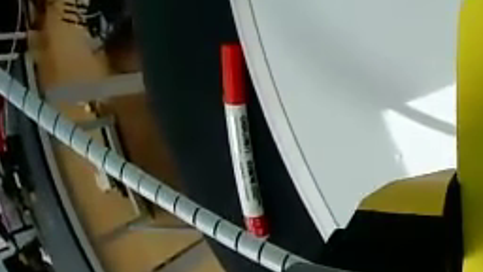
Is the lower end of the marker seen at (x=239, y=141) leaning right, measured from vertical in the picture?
yes
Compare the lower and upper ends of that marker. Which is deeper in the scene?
lower
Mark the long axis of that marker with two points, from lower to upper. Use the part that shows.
(x=260, y=239) and (x=231, y=42)
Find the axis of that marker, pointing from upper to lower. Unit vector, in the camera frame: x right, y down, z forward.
(0.09, 0.95, 0.30)
